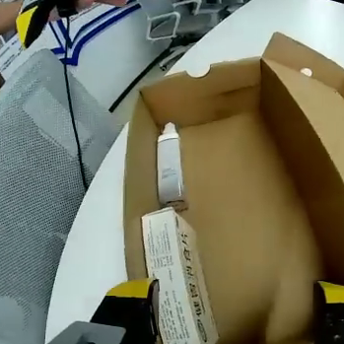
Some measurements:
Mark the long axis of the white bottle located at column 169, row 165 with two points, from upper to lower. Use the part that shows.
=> column 168, row 122 and column 172, row 207
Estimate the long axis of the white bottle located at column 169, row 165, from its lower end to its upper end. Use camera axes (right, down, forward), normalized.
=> [-0.05, -0.84, 0.54]
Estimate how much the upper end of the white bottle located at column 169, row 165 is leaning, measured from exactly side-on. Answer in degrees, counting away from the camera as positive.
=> 36
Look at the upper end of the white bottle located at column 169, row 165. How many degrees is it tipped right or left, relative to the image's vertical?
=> left by 2°
